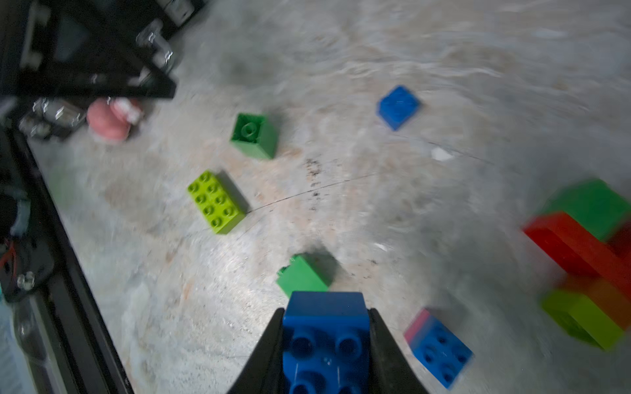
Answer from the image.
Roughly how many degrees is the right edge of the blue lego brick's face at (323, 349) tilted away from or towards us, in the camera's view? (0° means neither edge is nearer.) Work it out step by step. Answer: Normal (right, down, forward): [0.02, -0.11, -0.99]
Result: away by 4°
